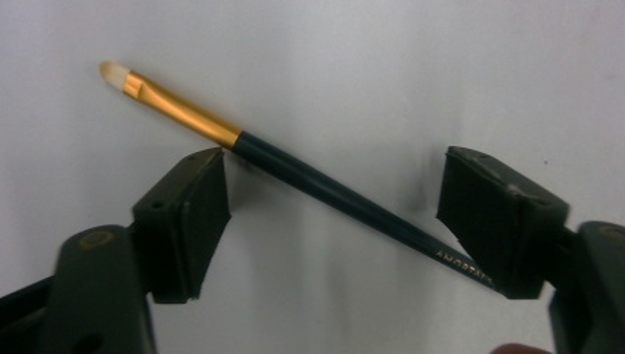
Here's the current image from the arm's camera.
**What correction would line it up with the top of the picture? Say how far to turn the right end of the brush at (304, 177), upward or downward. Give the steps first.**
Ends: right (502, 284); left (100, 66)
Result: turn it up by 29°

